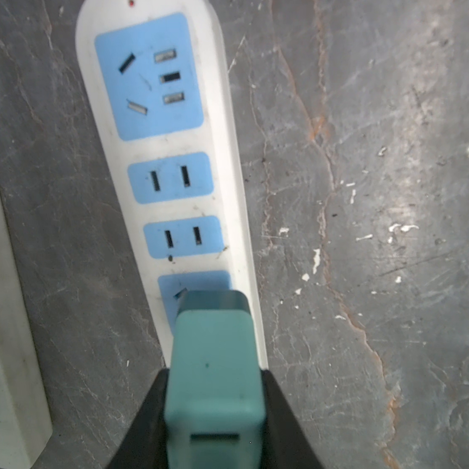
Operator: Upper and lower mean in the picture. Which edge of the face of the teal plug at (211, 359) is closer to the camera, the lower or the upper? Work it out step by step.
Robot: Normal (right, down, forward): x=-0.02, y=-0.86, z=-0.51
Result: lower
